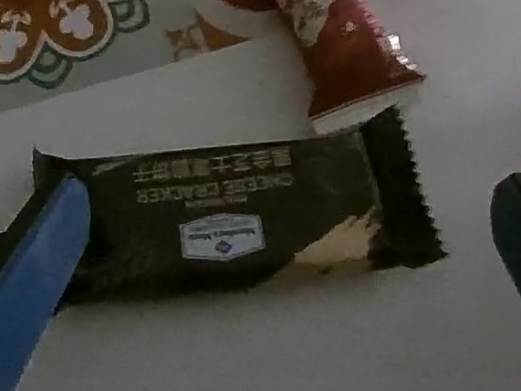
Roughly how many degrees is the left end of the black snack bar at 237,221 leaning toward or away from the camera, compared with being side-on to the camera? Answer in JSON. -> {"direction": "toward", "degrees": 4}
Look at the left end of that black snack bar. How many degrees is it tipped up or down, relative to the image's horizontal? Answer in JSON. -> {"direction": "down", "degrees": 10}
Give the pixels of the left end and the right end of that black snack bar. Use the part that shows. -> 43,247 and 428,179
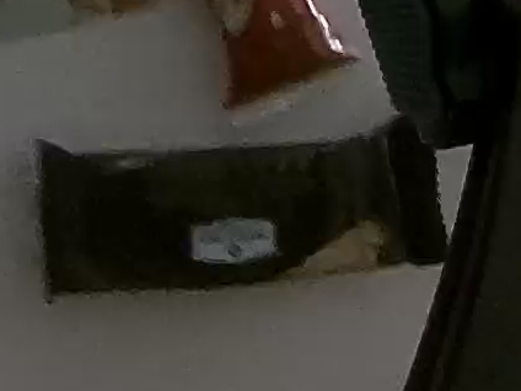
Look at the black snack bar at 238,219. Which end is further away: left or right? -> The right end
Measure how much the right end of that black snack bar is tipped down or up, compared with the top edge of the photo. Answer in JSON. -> {"direction": "up", "degrees": 6}
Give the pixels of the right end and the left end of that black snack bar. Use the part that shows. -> 439,183 and 34,228
